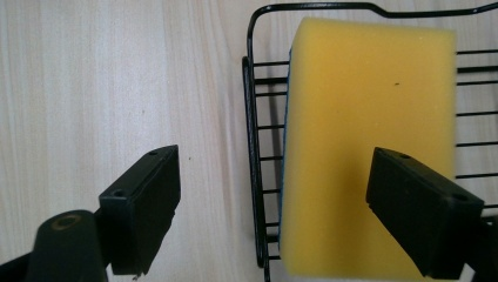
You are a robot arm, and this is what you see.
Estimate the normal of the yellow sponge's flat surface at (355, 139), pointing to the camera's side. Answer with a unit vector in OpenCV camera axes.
x=0.02, y=-0.01, z=-1.00
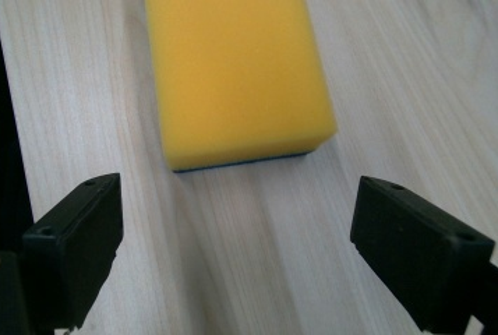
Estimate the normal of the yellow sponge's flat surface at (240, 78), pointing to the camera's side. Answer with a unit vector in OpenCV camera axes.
x=0.14, y=-0.17, z=-0.97
